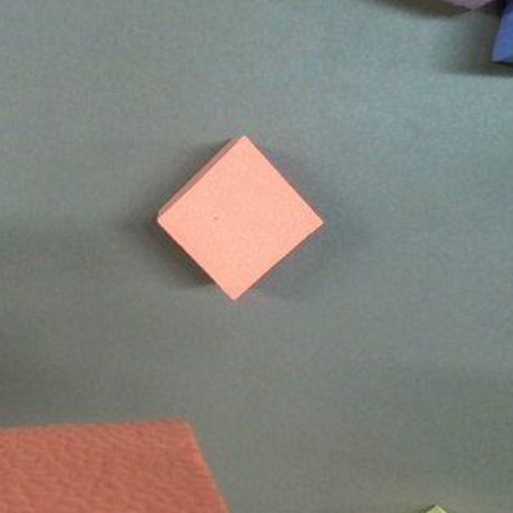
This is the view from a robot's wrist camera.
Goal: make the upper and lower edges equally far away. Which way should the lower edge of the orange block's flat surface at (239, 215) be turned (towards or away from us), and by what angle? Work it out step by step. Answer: Normal (right, down, forward): (0.10, 0.16, -0.98)
Result: turn it 6° towards us
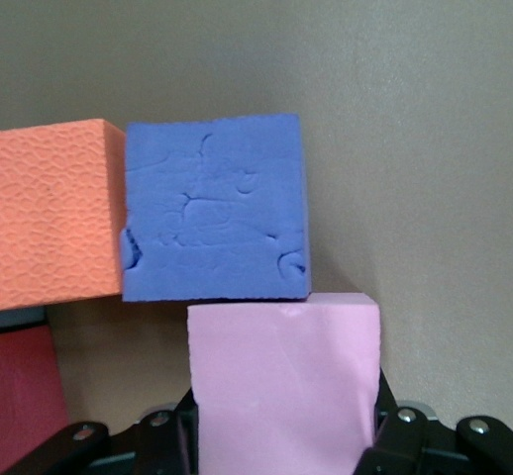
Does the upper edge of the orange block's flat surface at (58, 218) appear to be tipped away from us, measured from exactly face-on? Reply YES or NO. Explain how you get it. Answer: Normal (right, down, forward): (-0.18, -0.09, -0.98)
Result: YES
